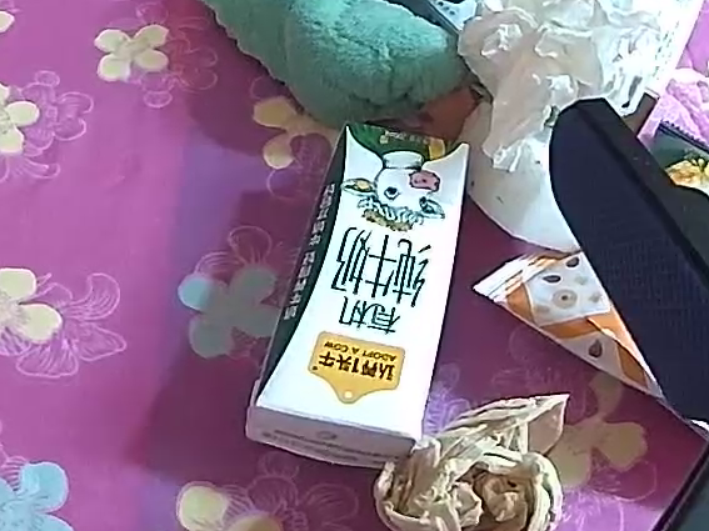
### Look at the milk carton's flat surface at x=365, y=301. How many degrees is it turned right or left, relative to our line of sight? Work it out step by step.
Normal (right, down, forward): (0.15, -0.52, -0.84)
Result: 11 deg right

